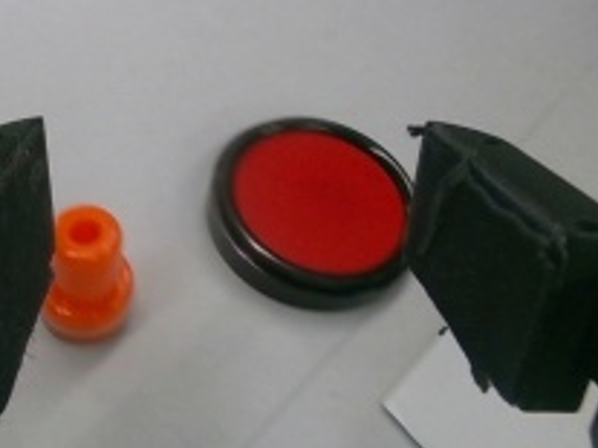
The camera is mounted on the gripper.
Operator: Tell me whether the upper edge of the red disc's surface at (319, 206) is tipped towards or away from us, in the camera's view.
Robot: Away from us
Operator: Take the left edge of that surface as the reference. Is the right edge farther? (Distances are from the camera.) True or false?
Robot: True
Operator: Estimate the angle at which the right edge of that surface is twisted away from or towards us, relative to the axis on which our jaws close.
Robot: Away from us by 8°
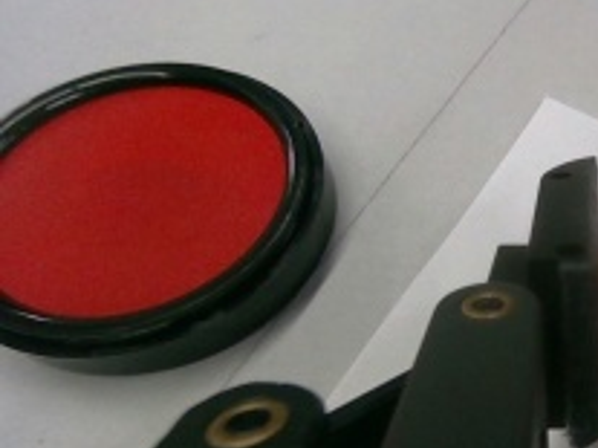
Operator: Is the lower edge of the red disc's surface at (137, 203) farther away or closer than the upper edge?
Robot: Closer
